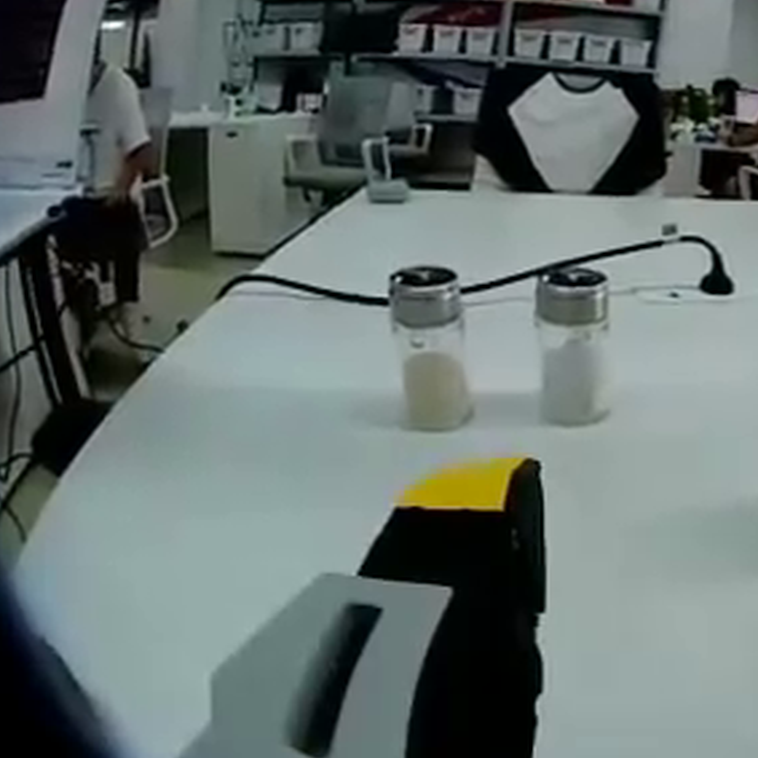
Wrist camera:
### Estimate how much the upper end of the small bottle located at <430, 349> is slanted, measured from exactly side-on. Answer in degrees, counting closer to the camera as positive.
24

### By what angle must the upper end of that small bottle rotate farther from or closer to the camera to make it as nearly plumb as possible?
turn it closer to the camera by 1°

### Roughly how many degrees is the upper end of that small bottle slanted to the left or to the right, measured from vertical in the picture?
to the left by 6°

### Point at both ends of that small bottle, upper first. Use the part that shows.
<423, 267> and <442, 430>

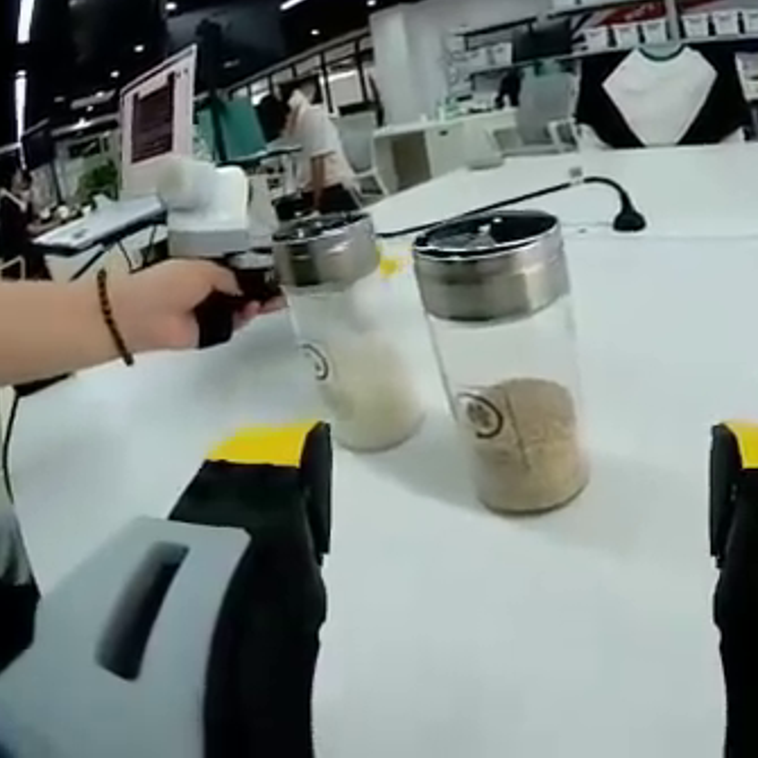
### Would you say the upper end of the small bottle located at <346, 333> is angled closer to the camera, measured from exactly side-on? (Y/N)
Y

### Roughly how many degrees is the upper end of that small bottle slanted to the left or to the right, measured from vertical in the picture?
to the left by 17°

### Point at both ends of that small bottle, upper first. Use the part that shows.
<314, 215> and <387, 448>

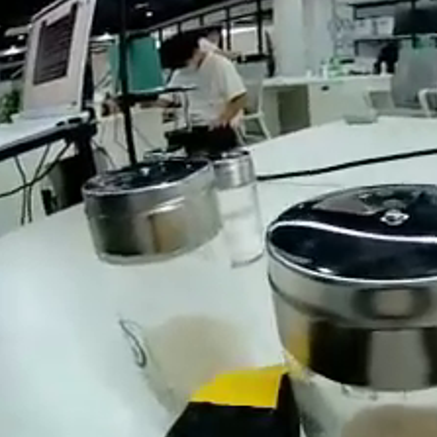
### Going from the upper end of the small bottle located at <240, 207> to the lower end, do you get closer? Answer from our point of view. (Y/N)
N

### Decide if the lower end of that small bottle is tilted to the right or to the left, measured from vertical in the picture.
to the right

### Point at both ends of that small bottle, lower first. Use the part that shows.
<249, 263> and <232, 151>

